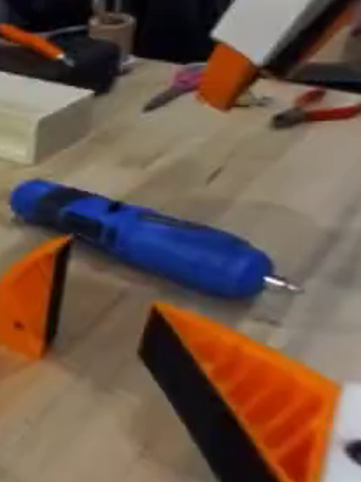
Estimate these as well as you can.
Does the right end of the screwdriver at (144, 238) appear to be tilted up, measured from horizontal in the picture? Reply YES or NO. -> NO
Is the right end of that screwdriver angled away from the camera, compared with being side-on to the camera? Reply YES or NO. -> NO
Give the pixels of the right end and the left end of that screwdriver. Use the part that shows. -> (298, 294) and (13, 190)
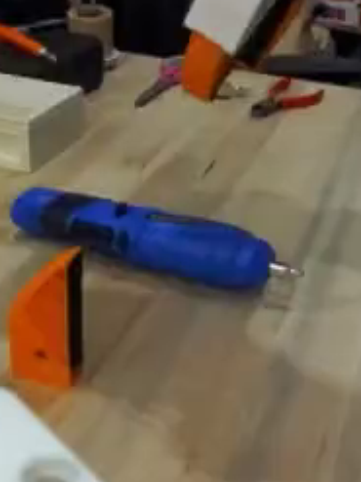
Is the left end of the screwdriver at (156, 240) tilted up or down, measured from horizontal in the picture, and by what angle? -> 14 degrees up
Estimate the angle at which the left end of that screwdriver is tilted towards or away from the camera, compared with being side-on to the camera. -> 22 degrees away
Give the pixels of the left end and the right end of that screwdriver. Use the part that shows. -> (13, 203) and (300, 276)
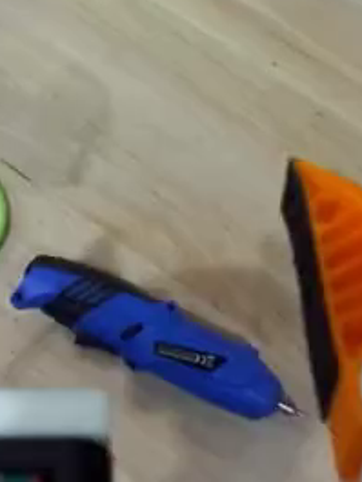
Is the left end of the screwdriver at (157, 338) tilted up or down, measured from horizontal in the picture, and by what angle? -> 27 degrees up
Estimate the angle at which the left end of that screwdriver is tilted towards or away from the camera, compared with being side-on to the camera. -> 3 degrees towards
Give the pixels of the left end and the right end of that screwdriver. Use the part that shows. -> (25, 270) and (301, 412)
